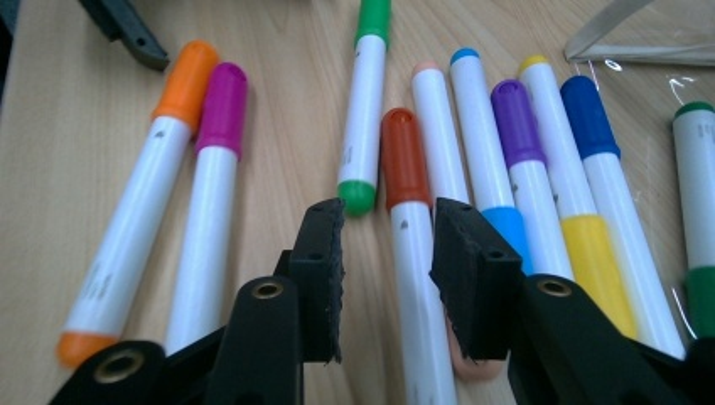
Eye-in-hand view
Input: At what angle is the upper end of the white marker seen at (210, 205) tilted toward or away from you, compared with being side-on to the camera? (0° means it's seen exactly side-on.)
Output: 26° away from me
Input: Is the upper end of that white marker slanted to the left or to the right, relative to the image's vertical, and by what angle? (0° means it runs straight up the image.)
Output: 8° to the right
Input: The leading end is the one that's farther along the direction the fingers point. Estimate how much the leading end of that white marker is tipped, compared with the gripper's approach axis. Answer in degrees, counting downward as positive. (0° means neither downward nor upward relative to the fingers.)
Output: -47
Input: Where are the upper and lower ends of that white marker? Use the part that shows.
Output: (231, 64) and (190, 353)
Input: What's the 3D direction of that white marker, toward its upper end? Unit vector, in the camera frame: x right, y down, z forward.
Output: [-0.04, -0.91, 0.42]
